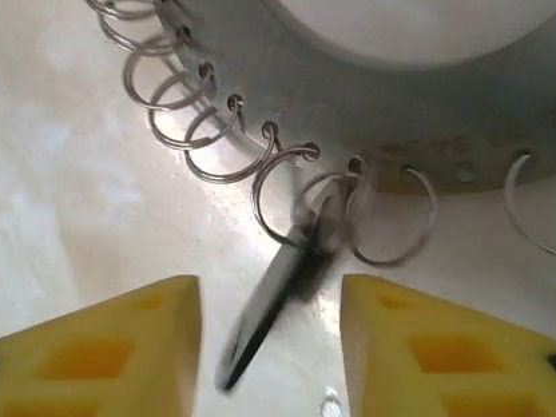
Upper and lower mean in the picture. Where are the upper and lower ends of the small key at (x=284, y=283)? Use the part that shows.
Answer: (x=349, y=192) and (x=213, y=383)
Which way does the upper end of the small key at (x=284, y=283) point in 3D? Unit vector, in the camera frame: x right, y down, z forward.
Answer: x=0.52, y=-0.76, z=-0.40
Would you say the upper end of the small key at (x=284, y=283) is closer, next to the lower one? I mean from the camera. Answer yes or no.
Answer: Yes.
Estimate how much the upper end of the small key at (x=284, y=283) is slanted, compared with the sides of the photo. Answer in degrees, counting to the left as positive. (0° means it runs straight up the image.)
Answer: -36
